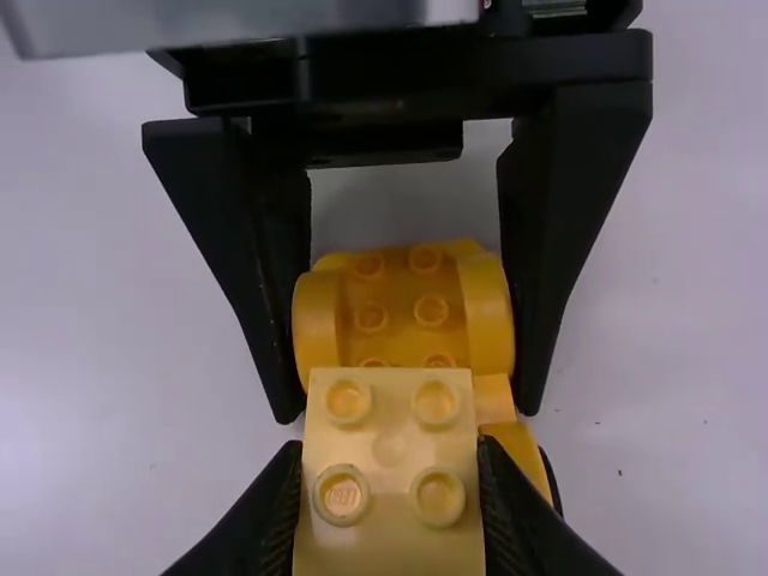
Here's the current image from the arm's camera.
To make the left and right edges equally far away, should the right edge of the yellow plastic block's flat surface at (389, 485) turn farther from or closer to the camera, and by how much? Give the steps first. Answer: Normal (right, down, forward): (-0.01, -0.47, -0.88)
Result: 0°.
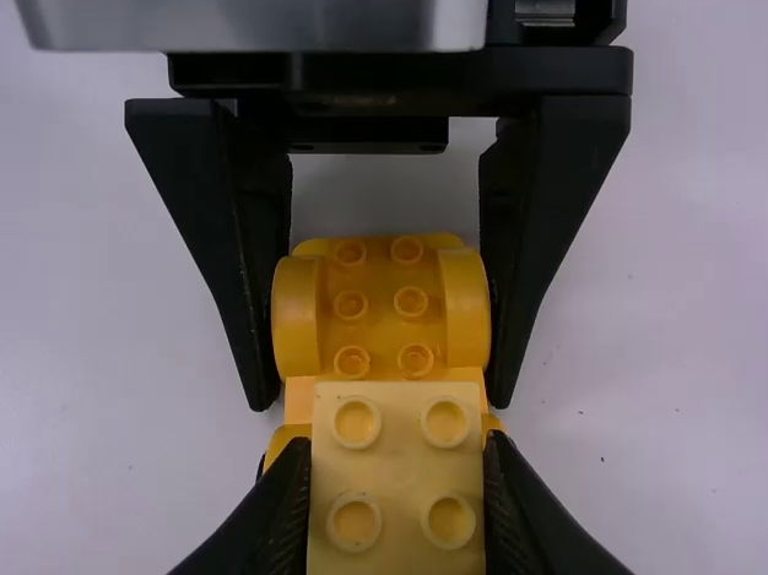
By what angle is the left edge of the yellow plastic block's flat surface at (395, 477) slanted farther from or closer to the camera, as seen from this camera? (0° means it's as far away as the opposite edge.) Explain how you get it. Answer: Normal (right, down, forward): (0.01, -0.37, -0.93)
Result: Closer to the camera by 2°.
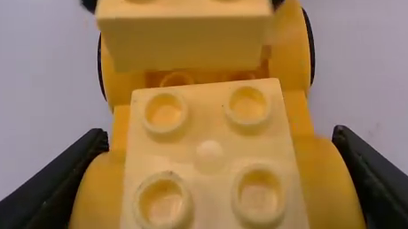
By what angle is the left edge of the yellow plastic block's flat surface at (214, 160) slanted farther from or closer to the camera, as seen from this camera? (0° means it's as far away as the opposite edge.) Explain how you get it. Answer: Normal (right, down, forward): (-0.08, -0.40, -0.91)
Result: Farther from the camera by 3°.
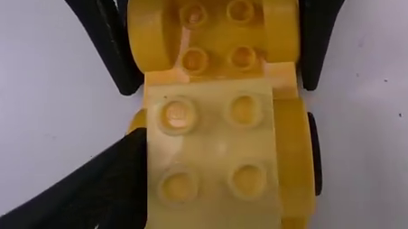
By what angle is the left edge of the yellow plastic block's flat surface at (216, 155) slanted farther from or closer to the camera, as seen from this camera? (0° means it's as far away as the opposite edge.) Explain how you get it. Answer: Normal (right, down, forward): (-0.13, -0.01, -0.99)
Result: Farther from the camera by 5°.
